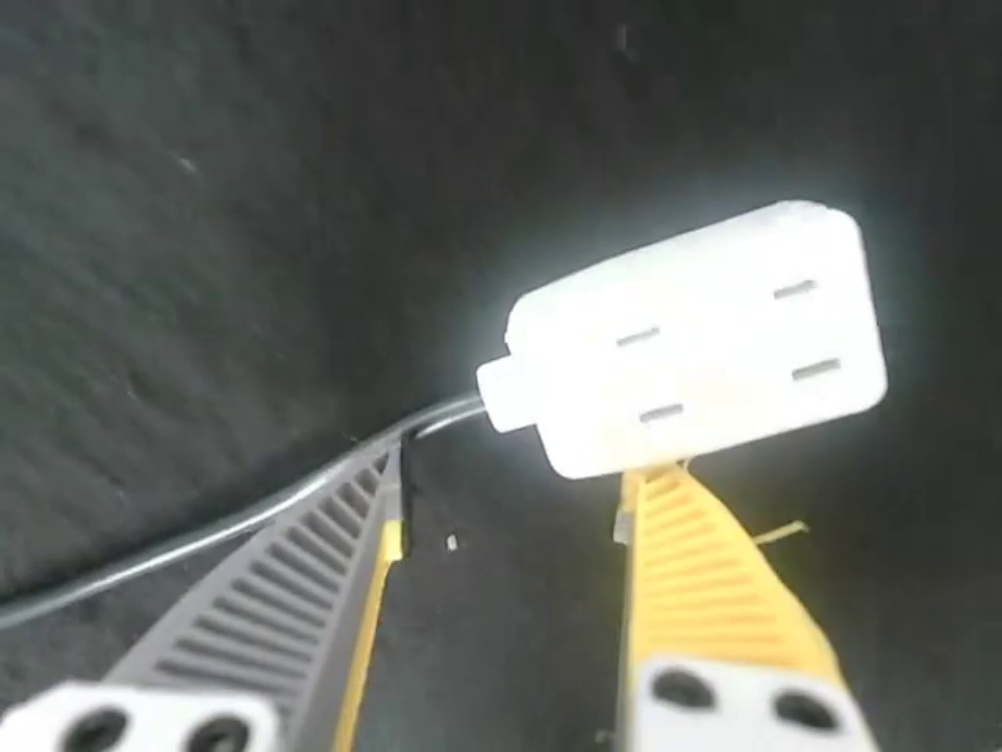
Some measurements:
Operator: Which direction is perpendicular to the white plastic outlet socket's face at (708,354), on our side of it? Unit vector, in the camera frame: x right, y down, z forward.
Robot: (-0.16, 0.41, -0.90)
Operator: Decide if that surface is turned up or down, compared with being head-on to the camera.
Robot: down
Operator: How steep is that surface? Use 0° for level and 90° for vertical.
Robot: 11°
